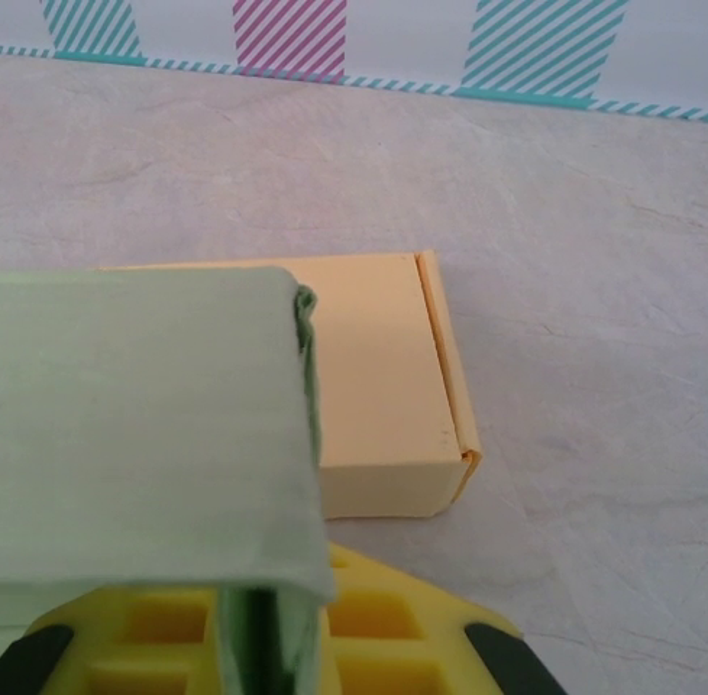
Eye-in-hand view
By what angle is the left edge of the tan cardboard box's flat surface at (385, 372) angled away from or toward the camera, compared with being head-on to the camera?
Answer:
7 deg toward
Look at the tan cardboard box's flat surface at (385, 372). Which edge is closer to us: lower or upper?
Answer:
Lower
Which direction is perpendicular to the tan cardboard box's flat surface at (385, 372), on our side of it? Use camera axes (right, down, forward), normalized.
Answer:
x=0.05, y=-0.61, z=-0.79
